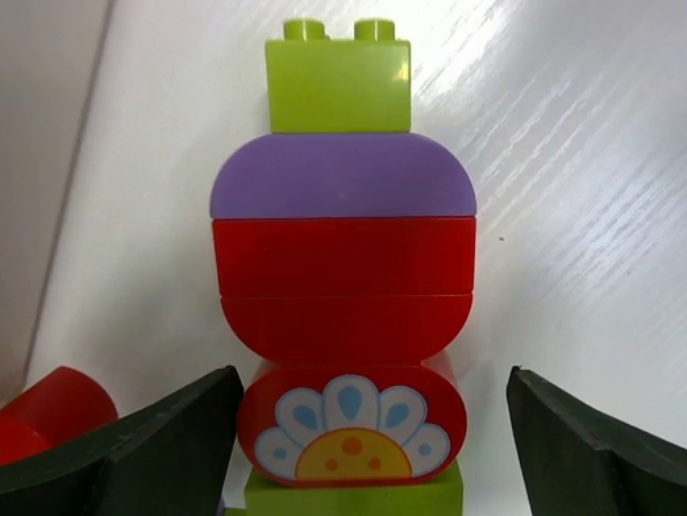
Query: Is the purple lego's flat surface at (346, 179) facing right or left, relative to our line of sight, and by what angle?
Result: 3 degrees left
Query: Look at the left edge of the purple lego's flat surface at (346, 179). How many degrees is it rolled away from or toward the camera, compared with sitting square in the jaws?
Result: 2 degrees toward the camera
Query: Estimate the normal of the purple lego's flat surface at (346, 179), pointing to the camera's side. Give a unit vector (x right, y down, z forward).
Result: [-0.06, 0.19, -0.98]
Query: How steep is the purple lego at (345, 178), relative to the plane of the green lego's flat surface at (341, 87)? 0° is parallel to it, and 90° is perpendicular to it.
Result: 0 degrees
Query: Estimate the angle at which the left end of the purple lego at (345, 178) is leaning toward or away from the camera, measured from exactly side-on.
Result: 3 degrees away from the camera
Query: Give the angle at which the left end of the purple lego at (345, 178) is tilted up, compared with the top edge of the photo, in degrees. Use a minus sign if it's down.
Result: 0
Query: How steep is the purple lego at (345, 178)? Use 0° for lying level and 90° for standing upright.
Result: 0 degrees
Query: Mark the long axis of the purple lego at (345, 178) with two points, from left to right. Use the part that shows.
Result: (208, 177) and (476, 179)
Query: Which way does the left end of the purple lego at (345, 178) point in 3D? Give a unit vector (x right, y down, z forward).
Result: [-1.00, 0.00, 0.06]
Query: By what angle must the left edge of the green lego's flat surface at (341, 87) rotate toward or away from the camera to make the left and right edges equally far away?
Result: turn it 3 degrees toward the camera
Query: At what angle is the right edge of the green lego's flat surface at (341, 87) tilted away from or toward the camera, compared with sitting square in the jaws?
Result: 2 degrees away from the camera
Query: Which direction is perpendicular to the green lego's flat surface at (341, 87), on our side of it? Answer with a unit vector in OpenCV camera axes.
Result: [-0.05, 0.24, -0.97]
